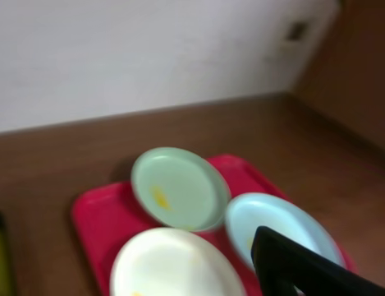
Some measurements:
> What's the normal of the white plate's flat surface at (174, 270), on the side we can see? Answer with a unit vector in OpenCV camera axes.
[0.31, -0.73, -0.61]
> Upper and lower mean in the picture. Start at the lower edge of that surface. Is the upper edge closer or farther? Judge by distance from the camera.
farther
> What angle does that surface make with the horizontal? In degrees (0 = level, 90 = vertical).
2 degrees
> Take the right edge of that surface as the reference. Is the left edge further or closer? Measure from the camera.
closer
